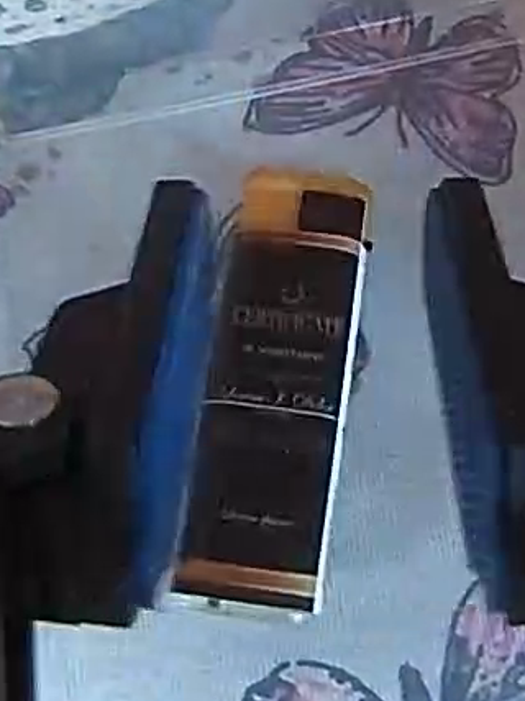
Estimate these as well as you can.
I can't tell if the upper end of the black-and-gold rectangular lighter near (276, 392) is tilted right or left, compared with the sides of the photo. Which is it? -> Right.
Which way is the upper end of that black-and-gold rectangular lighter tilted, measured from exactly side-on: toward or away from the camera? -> Away from the camera.
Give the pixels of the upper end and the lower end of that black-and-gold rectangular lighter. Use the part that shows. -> (309, 172) and (243, 609)
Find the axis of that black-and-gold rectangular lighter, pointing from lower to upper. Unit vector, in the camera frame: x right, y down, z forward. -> (0.15, -0.94, 0.32)
